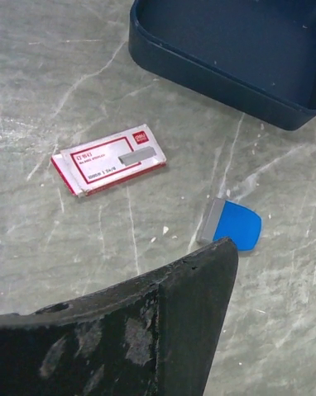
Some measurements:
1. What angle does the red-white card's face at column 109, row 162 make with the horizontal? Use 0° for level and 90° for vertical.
0°
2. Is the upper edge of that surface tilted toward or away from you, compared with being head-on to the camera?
Away from me
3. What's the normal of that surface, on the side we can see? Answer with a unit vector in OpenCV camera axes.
(0.08, -0.14, -0.99)
